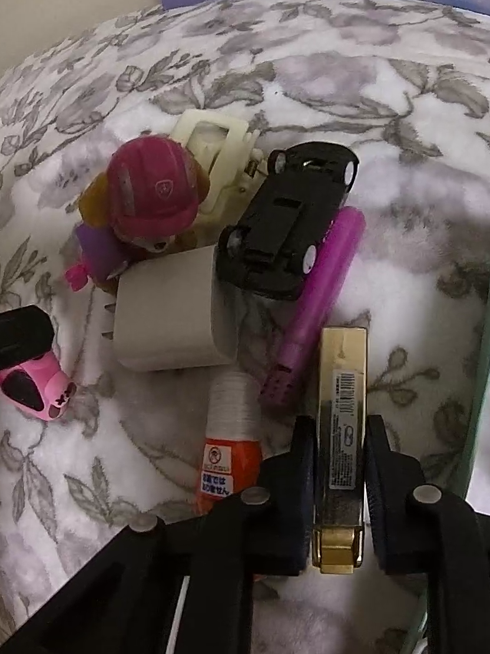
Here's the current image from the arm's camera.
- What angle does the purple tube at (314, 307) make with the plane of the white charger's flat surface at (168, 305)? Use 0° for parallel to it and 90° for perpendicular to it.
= 1 degree
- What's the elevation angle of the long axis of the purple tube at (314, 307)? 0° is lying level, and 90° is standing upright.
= 0 degrees
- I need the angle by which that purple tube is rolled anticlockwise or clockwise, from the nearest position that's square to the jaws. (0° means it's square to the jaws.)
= 24 degrees clockwise
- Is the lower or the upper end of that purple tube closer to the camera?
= lower
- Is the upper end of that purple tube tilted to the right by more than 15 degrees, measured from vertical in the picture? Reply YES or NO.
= YES
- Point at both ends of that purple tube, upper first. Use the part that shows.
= (356, 208) and (272, 406)
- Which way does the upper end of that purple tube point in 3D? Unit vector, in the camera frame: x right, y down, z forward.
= x=0.41, y=-0.90, z=0.13
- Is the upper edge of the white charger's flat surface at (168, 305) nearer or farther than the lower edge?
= farther
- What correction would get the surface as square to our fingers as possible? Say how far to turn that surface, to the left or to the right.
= turn it 6 degrees right
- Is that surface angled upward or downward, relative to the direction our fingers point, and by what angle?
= 29 degrees up
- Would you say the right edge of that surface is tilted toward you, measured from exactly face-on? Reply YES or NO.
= YES
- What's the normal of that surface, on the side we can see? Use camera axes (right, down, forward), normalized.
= x=-0.32, y=-0.26, z=-0.91
